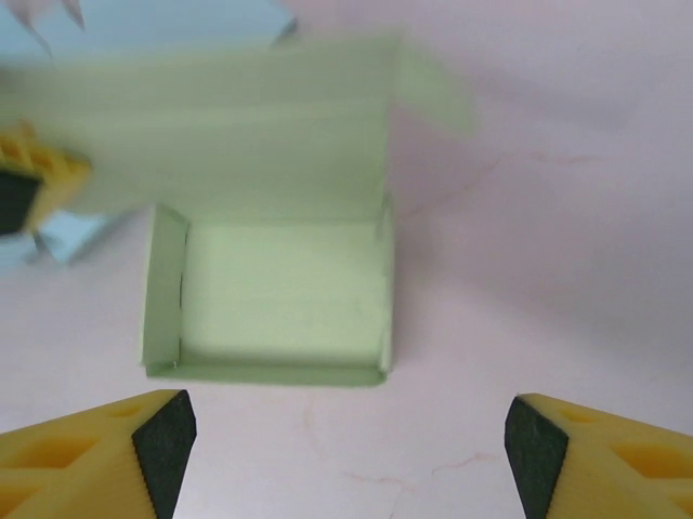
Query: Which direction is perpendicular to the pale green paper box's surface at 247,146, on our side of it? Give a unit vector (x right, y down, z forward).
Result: x=0.01, y=0.98, z=-0.20
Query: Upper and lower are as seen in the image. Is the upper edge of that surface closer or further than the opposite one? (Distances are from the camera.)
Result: Closer.
